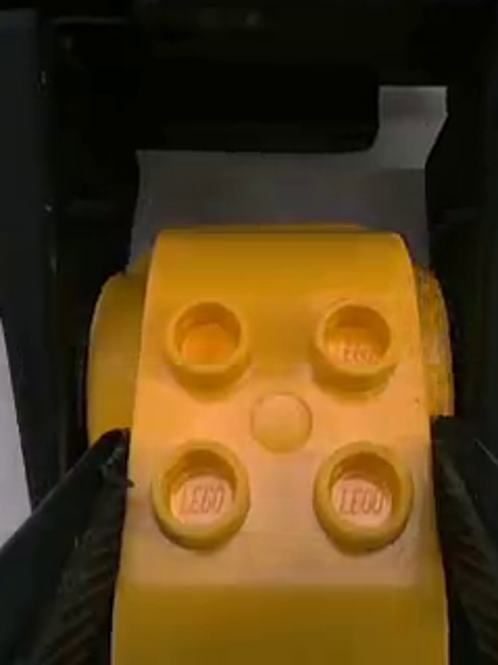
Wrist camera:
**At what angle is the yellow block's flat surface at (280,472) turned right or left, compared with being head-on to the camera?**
1 degree left

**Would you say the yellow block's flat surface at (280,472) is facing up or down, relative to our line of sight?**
Up

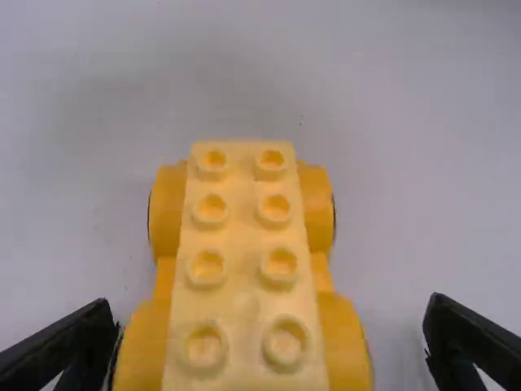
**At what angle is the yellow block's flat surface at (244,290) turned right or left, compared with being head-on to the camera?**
2 degrees right

